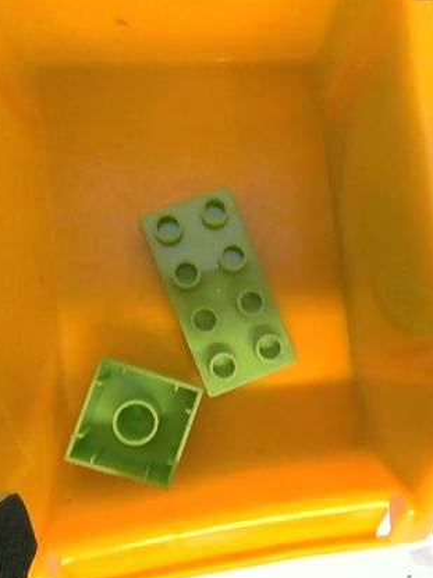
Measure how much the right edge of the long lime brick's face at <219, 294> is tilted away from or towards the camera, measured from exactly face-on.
0 degrees.
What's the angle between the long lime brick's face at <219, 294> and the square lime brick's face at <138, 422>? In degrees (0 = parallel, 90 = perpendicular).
4 degrees.
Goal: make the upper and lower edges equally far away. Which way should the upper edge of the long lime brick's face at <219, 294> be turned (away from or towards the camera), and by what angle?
Turn it 7 degrees towards the camera.
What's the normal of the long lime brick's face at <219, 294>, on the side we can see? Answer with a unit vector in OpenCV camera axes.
[0.00, -0.12, -0.99]
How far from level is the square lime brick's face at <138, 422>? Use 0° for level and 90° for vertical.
5 degrees.
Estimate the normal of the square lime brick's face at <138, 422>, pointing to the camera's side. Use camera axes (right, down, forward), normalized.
[-0.06, -0.11, -0.99]
